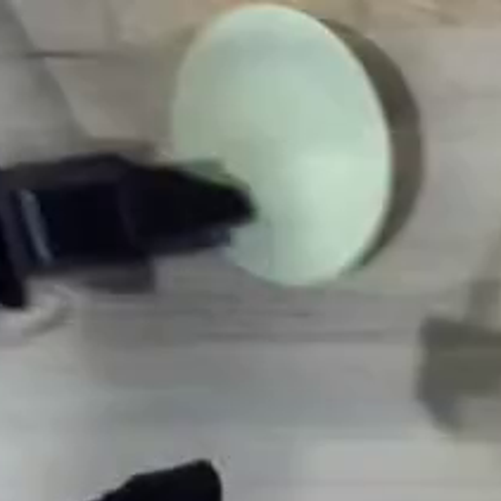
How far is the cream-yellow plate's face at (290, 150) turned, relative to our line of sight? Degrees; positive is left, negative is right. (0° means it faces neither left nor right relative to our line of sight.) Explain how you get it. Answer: Normal (right, down, forward): [-0.40, 0.06, -0.91]
Result: 21
